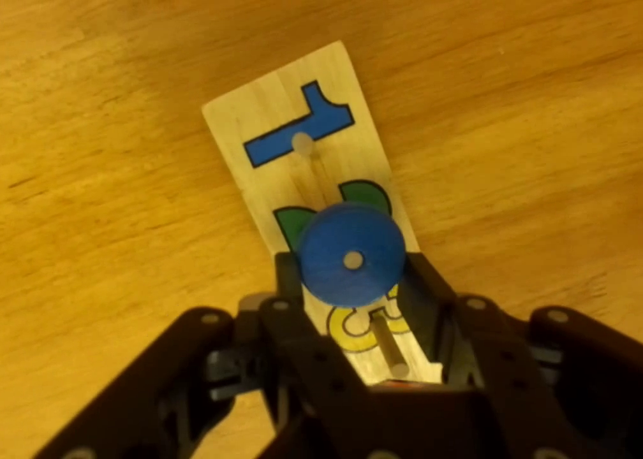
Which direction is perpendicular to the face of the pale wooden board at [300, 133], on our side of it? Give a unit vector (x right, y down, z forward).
[0.14, 0.31, -0.94]
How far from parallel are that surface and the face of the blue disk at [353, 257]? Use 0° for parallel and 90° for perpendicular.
12°
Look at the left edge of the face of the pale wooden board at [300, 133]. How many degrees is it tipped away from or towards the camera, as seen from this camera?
5° towards
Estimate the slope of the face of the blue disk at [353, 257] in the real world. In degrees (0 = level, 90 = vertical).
13°
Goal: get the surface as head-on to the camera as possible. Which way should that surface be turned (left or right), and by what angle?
Turn it 8° left
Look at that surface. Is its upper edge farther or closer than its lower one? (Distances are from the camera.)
Closer
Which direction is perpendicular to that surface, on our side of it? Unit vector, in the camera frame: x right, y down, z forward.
[0.08, 0.11, -0.99]
